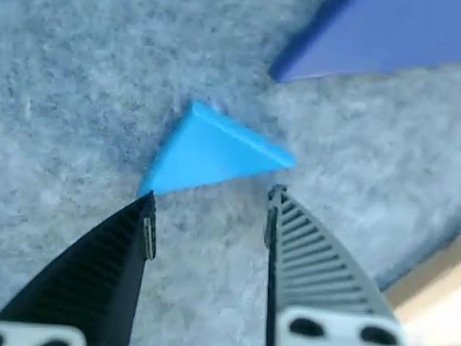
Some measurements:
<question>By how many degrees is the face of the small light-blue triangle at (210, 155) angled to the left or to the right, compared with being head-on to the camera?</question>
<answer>3° right</answer>
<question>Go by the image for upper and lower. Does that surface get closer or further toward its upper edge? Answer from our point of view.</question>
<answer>Closer</answer>
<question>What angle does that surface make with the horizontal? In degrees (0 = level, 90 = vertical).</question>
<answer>3°</answer>
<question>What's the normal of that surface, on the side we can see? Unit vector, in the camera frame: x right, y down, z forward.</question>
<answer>(0.09, 0.56, -0.82)</answer>
